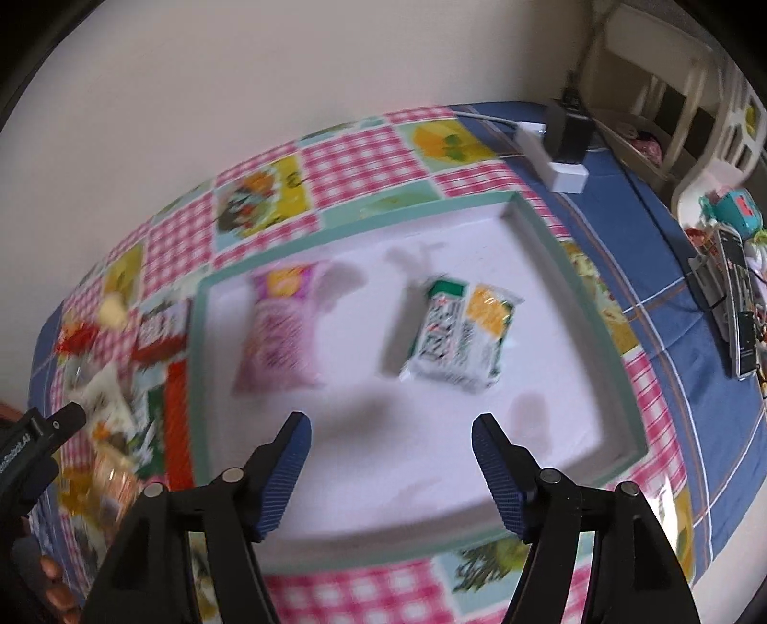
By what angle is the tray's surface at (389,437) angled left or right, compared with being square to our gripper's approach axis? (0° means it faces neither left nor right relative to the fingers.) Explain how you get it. Normal (right, down, forward): (-0.13, -0.47, -0.87)
Fingers: (0.01, -0.17, 0.98)
Result: 9 deg left
